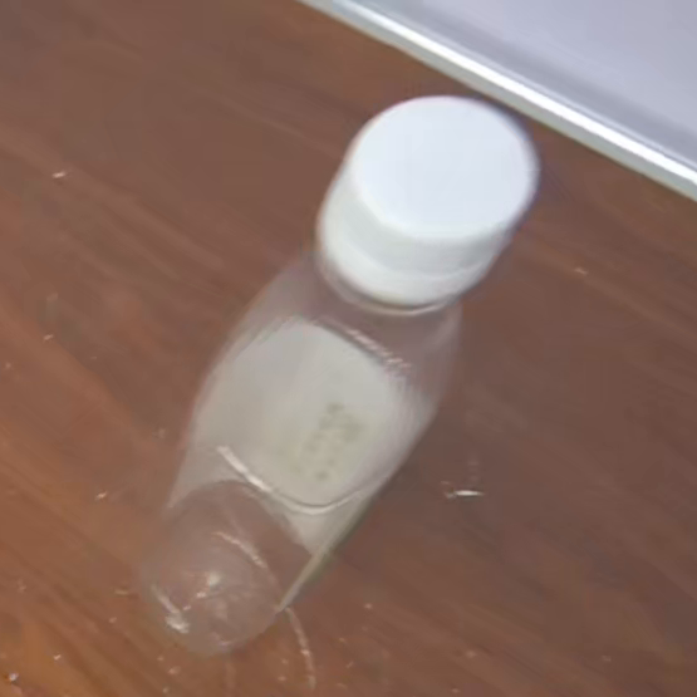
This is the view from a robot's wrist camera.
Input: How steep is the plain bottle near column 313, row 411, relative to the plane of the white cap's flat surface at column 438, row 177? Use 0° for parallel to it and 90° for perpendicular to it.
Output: 67°
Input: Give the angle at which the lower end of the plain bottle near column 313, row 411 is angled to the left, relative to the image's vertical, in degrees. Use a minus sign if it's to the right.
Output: 29
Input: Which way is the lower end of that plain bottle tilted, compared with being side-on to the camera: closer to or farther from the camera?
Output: Farther from the camera
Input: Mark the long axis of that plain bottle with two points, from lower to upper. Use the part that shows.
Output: column 184, row 643 and column 484, row 103
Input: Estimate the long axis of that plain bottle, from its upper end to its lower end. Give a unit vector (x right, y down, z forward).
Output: x=-0.35, y=0.71, z=0.62
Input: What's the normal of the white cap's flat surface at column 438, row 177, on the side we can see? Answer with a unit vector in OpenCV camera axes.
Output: x=0.15, y=-0.47, z=-0.87
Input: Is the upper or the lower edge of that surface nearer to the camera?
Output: The lower edge
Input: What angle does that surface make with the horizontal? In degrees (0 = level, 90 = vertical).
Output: 18°
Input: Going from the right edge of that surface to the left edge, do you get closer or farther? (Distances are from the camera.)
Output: Closer
